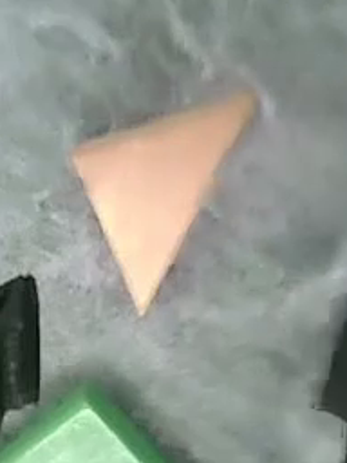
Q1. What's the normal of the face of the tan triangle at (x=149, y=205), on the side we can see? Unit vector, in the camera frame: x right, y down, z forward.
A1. (-0.03, 0.19, -0.98)

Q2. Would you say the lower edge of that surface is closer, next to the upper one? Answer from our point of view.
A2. No.

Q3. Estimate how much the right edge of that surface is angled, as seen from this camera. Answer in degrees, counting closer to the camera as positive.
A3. 4

